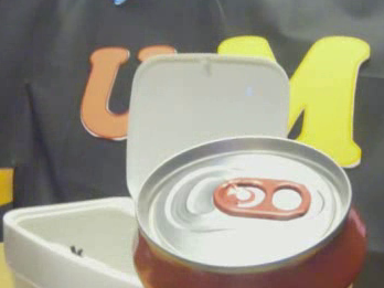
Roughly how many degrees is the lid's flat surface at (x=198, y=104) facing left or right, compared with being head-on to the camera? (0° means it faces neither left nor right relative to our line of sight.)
29° left

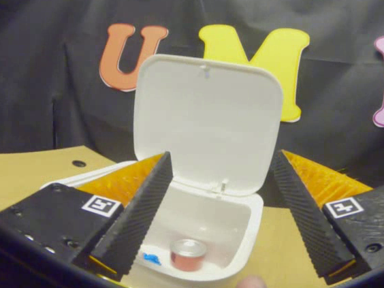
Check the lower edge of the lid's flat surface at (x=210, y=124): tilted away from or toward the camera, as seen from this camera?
away

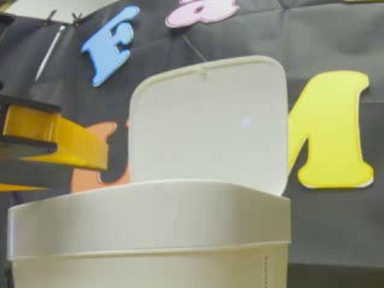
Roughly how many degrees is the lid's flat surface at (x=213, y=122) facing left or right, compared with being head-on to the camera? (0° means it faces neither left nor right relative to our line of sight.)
28° left

